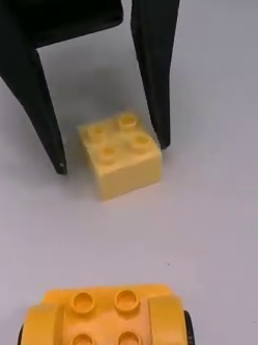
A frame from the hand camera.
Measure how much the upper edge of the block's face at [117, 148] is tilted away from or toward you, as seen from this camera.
Away from me by 48 degrees.
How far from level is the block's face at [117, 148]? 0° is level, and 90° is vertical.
4 degrees.
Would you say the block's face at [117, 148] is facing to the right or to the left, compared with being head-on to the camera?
To the left.
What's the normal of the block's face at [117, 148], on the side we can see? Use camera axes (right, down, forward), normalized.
[-0.11, -0.70, -0.70]
